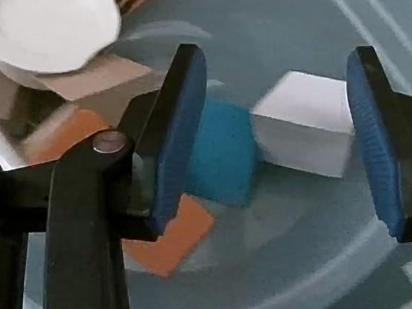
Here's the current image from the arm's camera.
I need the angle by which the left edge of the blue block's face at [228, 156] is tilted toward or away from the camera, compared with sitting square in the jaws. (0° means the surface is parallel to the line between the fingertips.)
Away from the camera by 2°
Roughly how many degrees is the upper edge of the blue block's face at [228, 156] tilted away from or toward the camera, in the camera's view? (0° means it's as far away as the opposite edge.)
Toward the camera by 12°
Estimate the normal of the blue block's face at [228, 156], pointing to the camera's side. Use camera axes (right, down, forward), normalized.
x=-0.17, y=0.21, z=-0.96
